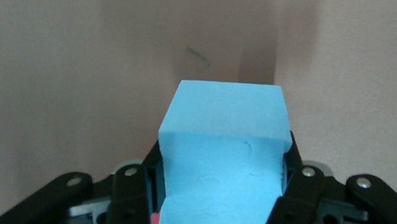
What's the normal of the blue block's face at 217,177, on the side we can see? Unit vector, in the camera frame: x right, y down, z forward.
x=-0.15, y=0.42, z=-0.89
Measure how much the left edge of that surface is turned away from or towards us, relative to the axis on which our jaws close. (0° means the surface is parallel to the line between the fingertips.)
0°
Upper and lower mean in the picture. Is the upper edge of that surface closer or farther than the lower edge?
Closer
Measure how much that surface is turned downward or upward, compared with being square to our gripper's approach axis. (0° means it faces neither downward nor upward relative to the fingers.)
Downward by 7°
